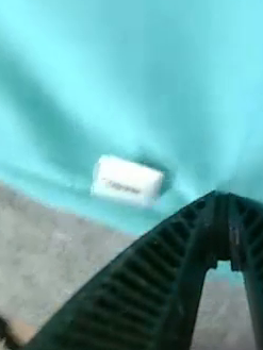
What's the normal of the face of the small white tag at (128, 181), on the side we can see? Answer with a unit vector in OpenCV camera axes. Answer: [-0.41, 0.58, -0.70]
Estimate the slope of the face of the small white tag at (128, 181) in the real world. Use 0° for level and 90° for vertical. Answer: 5°.
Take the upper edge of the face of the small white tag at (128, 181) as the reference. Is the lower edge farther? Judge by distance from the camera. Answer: Yep.
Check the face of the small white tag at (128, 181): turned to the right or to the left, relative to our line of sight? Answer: Left.
